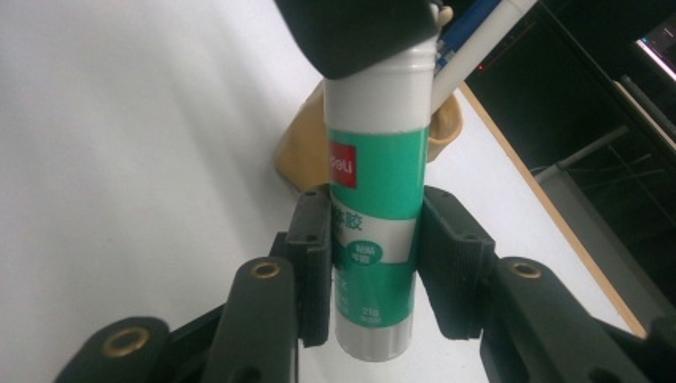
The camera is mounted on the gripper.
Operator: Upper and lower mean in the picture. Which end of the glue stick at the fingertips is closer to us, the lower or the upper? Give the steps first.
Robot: Ends: lower x=368, y=360; upper x=381, y=38
Axis, upper to lower (right, down, forward): x=0.00, y=0.92, z=0.38
Result: The upper end.
